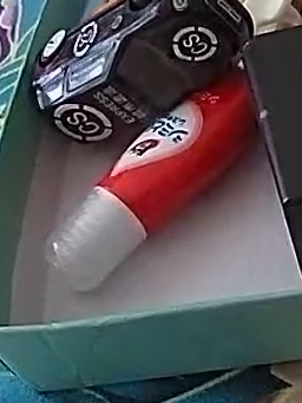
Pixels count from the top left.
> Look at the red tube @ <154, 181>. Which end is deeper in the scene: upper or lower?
The upper end.
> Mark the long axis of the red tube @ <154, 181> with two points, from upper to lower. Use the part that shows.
<252, 84> and <60, 280>
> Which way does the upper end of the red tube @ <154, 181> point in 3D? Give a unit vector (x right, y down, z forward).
[0.69, -0.70, 0.18]
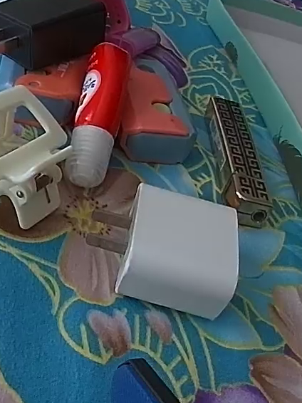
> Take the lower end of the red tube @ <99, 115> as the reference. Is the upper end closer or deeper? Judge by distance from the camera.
Deeper.
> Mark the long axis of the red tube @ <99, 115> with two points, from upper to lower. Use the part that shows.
<113, 43> and <82, 187>
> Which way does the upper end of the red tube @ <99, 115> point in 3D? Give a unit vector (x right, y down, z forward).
[0.19, -0.90, 0.38]
